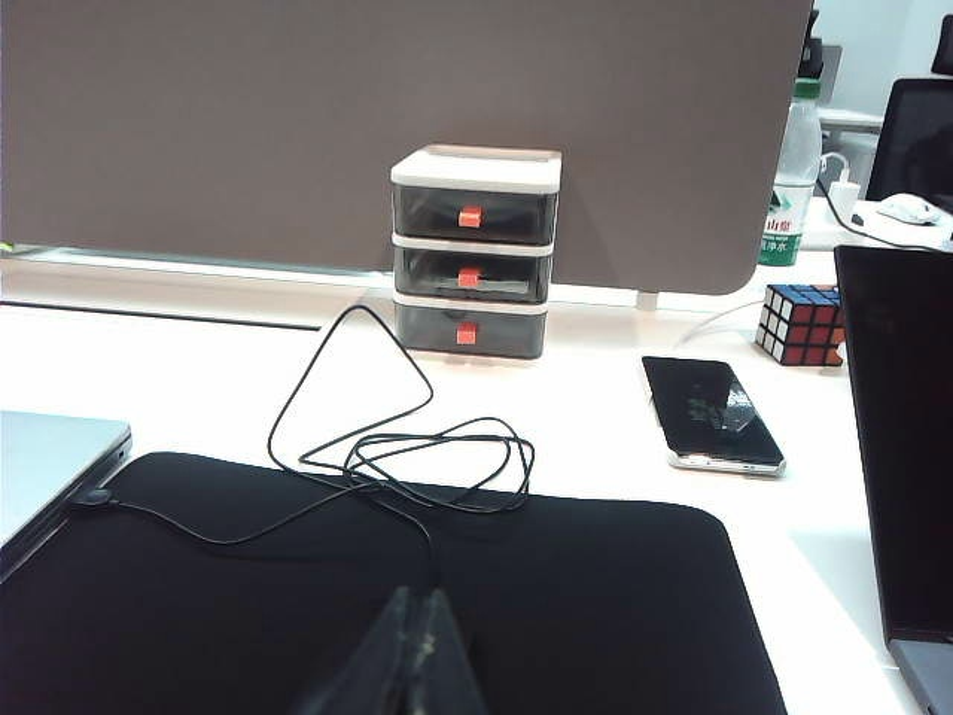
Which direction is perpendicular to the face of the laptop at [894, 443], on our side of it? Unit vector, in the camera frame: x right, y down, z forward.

[-0.21, -0.18, -0.96]

